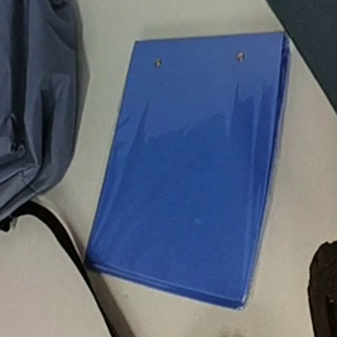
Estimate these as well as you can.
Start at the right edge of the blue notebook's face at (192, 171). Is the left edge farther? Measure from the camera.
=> yep
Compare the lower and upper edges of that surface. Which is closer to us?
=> lower
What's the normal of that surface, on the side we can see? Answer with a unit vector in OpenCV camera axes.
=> x=-0.51, y=-0.20, z=-0.84
